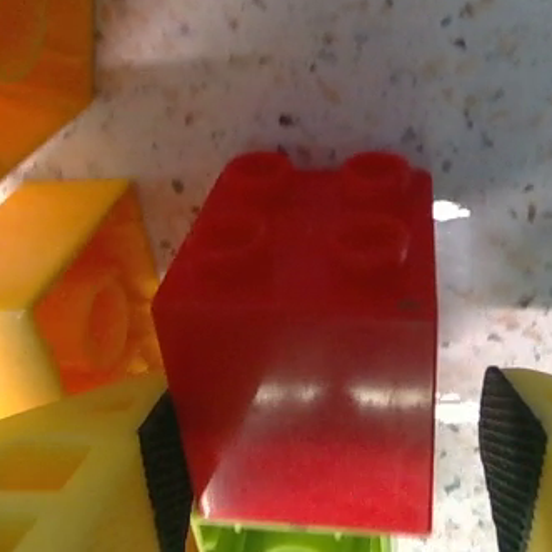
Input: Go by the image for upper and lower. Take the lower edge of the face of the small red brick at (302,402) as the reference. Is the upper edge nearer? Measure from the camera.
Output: yes
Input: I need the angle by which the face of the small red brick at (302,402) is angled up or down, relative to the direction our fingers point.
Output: 1° down
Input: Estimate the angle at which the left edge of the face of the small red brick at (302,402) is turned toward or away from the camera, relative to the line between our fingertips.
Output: 5° away
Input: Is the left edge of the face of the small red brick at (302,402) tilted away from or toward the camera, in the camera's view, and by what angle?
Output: 11° away
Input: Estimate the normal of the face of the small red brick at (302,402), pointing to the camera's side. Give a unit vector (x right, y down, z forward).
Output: x=-0.16, y=0.61, z=-0.78
